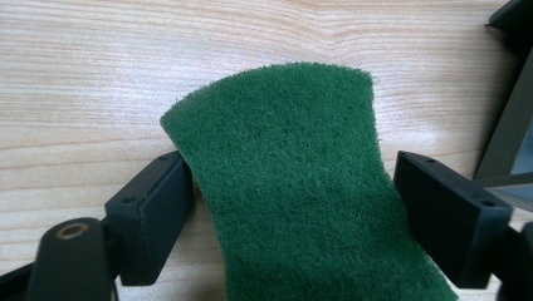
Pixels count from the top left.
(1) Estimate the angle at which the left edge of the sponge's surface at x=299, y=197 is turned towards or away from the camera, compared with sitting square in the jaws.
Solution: 0°.
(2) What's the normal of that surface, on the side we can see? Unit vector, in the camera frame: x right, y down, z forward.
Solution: [0.00, -0.15, -0.99]
